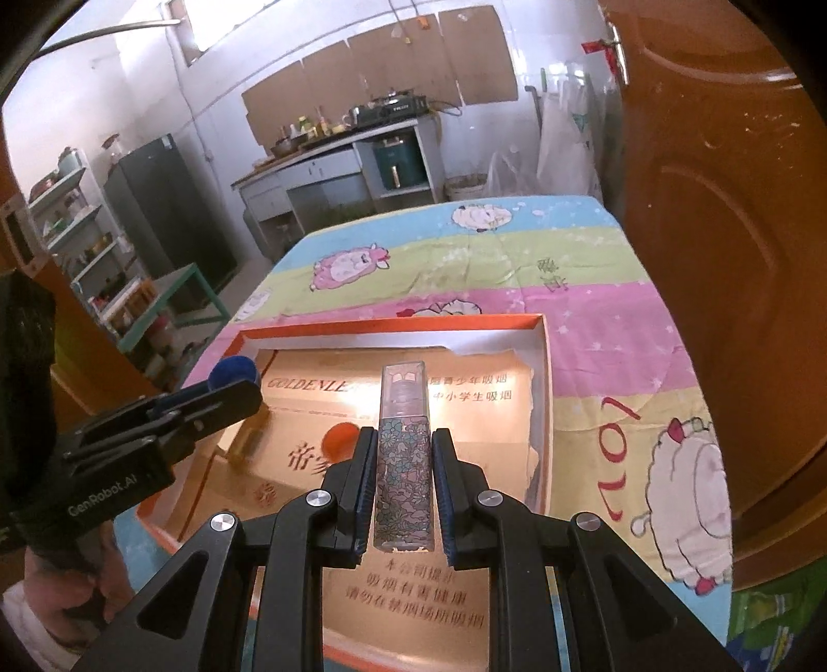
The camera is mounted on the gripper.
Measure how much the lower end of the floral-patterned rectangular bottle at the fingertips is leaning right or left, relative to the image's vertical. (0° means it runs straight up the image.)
Right by 1 degree.
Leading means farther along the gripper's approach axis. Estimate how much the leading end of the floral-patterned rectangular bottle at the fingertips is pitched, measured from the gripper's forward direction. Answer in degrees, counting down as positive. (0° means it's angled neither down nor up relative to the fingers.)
-36
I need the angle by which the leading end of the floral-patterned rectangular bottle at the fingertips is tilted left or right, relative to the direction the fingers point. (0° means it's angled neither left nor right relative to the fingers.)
Left by 1 degree.
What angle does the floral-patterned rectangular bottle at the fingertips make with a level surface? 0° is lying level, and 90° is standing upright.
6 degrees.
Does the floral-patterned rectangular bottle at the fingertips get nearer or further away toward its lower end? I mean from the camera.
Nearer.
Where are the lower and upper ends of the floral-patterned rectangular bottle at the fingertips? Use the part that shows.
(406, 552) and (404, 361)
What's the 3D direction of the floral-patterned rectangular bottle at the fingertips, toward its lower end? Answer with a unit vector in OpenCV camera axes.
(0.03, 0.74, -0.67)
